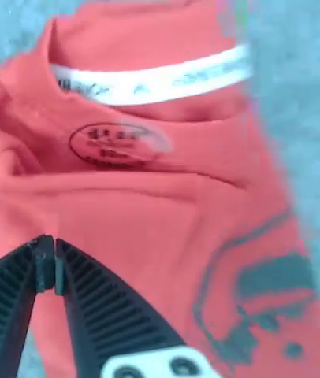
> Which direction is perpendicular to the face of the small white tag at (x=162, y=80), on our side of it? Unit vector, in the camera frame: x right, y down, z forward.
x=0.26, y=0.20, z=-0.95
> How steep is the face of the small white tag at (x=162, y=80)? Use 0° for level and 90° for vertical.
11 deg.
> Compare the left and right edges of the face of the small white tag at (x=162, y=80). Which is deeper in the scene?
Right.
